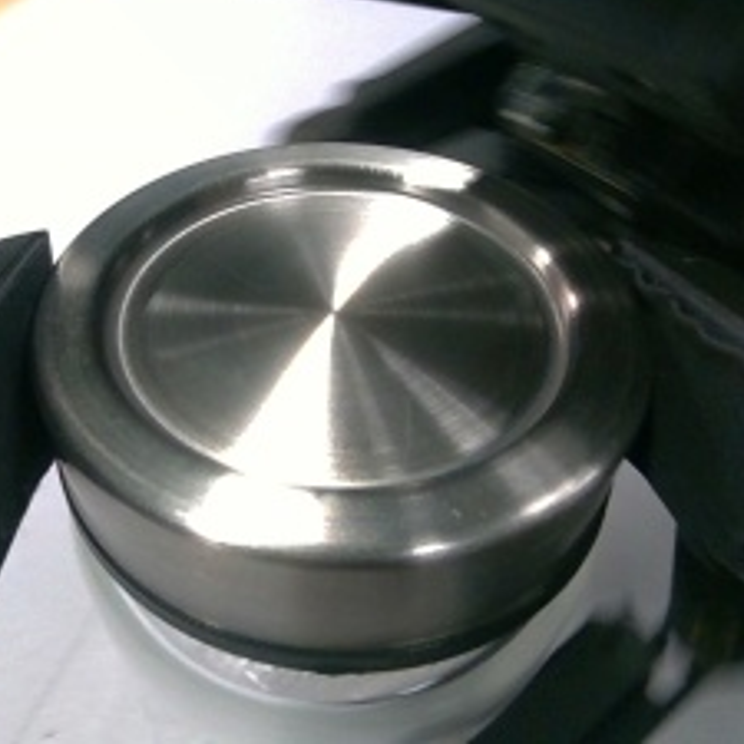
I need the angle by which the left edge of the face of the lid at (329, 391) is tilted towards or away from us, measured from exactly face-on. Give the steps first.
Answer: Normal (right, down, forward): x=0.08, y=-0.63, z=-0.77
Result: towards us by 3°
